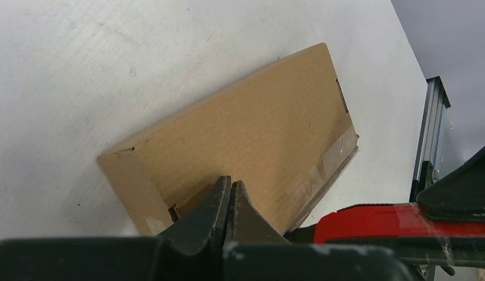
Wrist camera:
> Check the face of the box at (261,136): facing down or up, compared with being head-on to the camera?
up
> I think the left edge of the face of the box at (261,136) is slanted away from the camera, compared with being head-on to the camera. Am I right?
no
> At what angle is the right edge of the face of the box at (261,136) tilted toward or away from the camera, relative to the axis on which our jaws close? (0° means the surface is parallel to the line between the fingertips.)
away from the camera by 44 degrees
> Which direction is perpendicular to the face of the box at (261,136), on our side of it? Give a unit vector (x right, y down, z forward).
x=0.69, y=-0.11, z=-0.72
